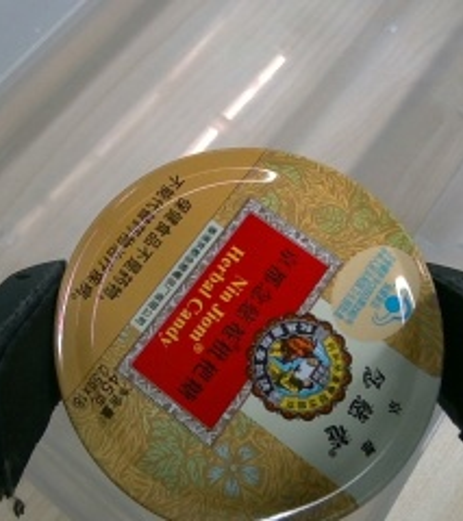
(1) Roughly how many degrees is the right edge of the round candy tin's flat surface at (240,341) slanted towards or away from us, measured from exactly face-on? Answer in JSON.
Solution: {"direction": "away", "degrees": 5}
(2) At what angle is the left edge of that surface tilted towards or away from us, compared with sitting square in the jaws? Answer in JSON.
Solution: {"direction": "none", "degrees": 0}
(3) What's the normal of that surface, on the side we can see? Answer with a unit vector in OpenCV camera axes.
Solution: [0.07, -0.17, -0.98]
